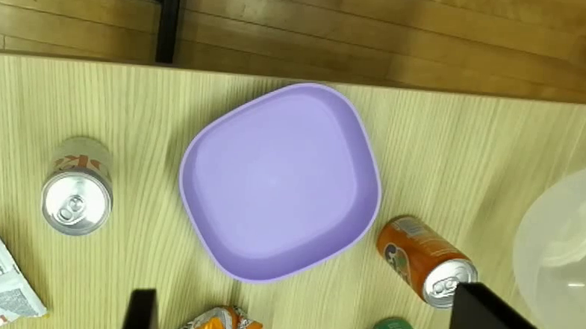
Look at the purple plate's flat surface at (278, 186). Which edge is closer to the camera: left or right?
the left edge
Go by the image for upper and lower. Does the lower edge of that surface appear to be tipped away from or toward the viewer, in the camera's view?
away
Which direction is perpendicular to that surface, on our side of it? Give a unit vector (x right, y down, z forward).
(0.27, 0.28, -0.92)
